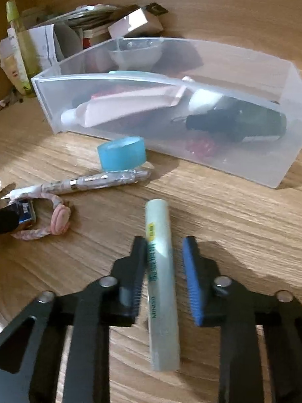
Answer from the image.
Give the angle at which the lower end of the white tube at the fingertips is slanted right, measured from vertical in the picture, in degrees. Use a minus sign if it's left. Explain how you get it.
Ends: lower (x=167, y=371); upper (x=157, y=199)
Result: 3

